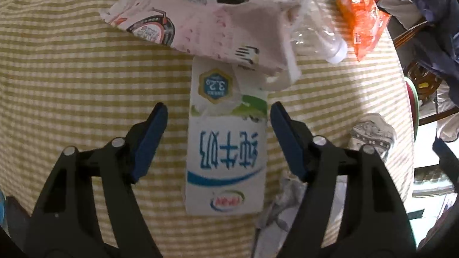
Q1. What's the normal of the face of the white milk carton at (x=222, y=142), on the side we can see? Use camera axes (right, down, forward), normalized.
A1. (0.19, 0.00, -0.98)

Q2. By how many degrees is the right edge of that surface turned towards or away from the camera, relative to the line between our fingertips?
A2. away by 7 deg

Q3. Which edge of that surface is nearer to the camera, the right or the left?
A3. left

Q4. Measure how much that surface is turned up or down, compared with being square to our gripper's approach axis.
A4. up by 37 deg

